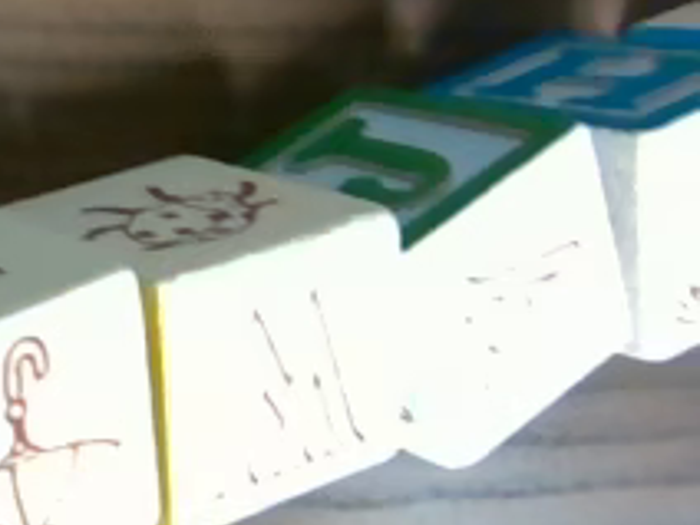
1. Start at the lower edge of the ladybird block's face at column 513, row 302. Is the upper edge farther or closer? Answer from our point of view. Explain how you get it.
Normal (right, down, forward): [0.76, 0.21, -0.61]
Result: Closer.
